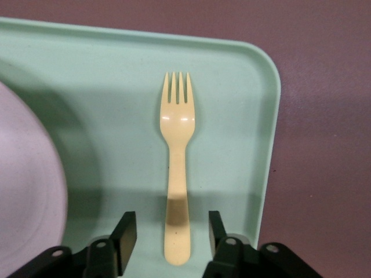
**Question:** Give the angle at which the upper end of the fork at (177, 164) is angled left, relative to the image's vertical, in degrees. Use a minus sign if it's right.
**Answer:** 0

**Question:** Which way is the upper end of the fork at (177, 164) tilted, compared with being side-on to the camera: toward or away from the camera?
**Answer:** toward the camera

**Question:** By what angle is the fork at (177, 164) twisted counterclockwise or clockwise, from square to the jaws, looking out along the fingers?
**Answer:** clockwise by 1 degree

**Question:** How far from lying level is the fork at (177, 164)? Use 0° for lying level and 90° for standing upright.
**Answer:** 1 degree

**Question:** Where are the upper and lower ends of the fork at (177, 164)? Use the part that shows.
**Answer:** (177, 72) and (177, 265)

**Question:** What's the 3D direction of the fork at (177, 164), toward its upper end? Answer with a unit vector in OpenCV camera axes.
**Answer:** [0.01, -0.98, -0.18]

